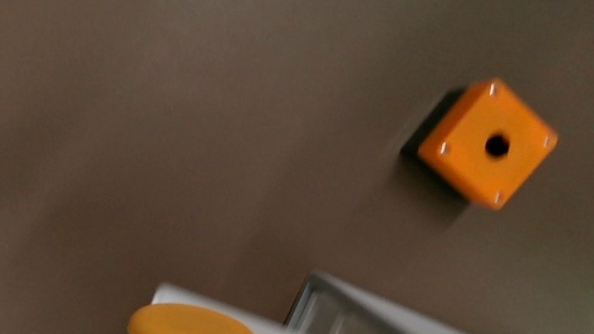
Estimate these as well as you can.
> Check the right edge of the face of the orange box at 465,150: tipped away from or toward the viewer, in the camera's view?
away
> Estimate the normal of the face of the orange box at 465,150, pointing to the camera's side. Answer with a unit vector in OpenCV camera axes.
[0.27, 0.03, -0.96]
